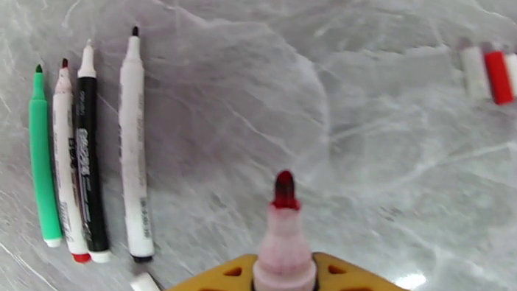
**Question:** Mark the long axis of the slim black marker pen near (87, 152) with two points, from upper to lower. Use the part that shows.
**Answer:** (90, 40) and (102, 262)

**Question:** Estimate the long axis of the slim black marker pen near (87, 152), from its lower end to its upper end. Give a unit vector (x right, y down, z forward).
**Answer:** x=-0.07, y=-1.00, z=0.01

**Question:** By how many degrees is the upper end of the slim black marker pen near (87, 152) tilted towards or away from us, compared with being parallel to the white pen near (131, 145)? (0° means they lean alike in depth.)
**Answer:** Towards by 1°.

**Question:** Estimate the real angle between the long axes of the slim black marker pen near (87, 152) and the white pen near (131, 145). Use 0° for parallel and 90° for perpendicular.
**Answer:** 1°.

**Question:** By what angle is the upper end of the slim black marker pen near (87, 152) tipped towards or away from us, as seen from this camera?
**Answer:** Away by 1°.

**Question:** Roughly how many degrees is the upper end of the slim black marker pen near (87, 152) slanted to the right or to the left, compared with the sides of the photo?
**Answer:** Left by 3°.

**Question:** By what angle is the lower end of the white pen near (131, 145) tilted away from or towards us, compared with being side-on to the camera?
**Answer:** Towards by 3°.

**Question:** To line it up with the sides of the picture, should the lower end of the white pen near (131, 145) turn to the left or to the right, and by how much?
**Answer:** Turn it left by 2°.

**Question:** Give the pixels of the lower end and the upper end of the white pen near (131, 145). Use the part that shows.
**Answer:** (145, 262) and (135, 26)

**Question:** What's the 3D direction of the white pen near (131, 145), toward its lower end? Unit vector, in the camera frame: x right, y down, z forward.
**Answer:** x=0.07, y=1.00, z=-0.03

